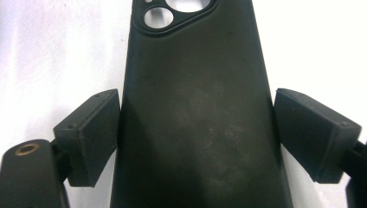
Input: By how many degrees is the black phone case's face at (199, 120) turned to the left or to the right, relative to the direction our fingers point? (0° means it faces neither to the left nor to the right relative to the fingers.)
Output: left by 2°
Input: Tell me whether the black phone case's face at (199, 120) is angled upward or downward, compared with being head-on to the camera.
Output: up
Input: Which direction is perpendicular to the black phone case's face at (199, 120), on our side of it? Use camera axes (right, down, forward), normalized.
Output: [-0.02, -0.30, -0.95]
